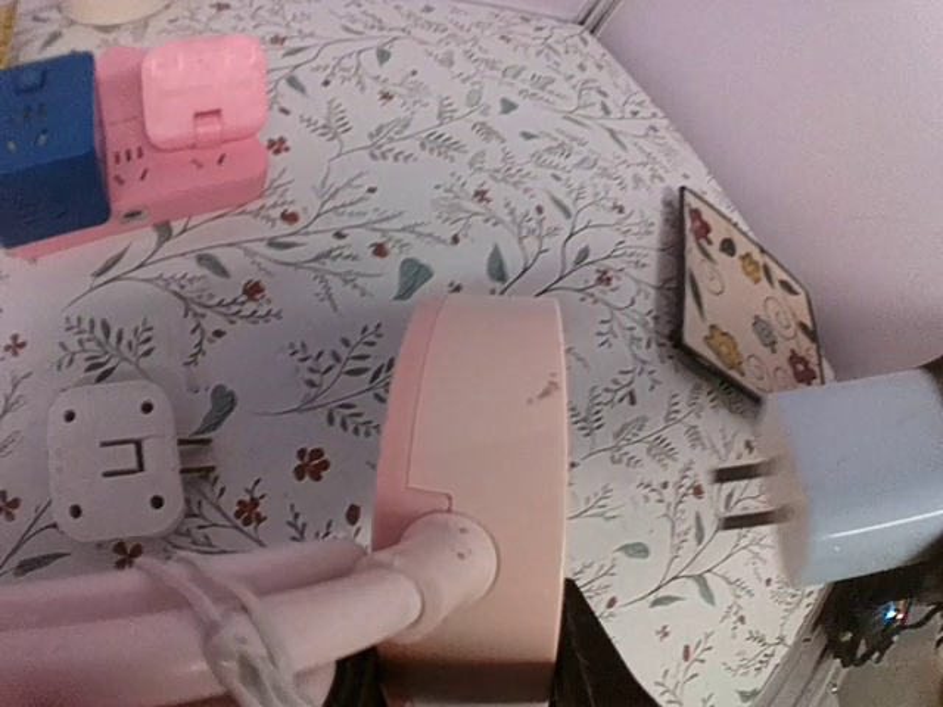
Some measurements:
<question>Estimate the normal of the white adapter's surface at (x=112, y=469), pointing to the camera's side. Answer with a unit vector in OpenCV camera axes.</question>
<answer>(0.42, -0.42, -0.80)</answer>
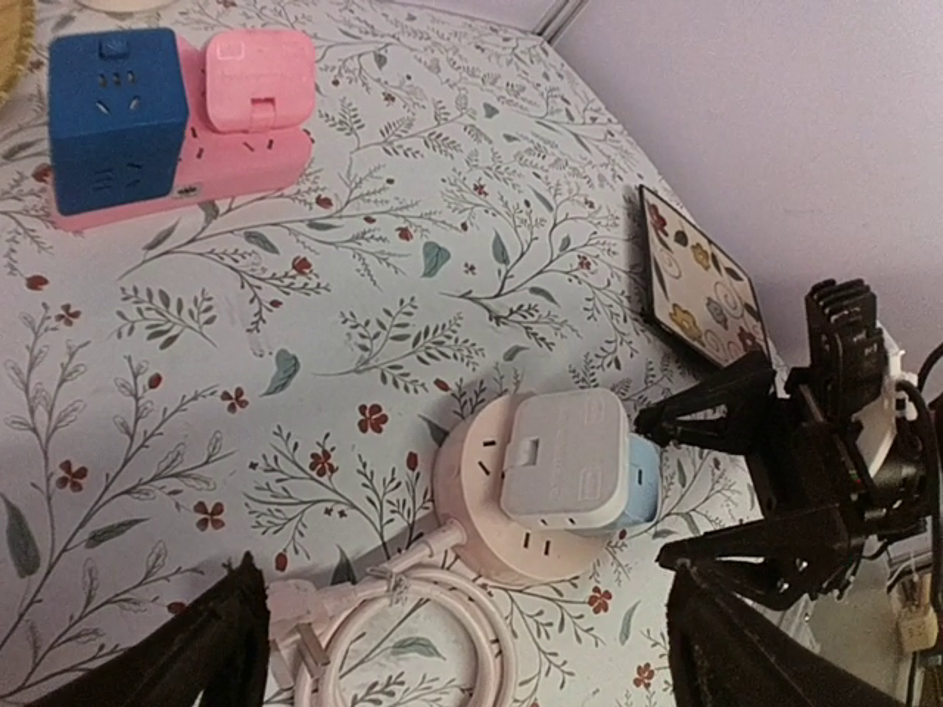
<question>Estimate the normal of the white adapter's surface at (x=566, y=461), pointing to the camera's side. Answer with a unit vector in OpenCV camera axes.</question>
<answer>(-0.41, -0.62, -0.67)</answer>
